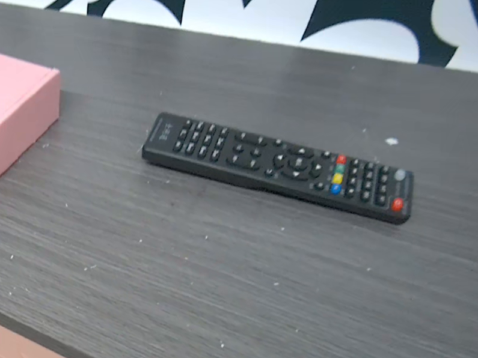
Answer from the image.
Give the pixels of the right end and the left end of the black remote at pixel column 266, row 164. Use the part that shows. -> column 418, row 202 and column 146, row 134
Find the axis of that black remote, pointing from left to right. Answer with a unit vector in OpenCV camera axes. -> (0.94, 0.33, 0.05)
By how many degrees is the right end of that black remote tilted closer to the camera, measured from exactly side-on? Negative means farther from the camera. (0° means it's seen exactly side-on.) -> -6
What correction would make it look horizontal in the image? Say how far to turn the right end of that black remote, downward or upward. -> Turn it 14 degrees up
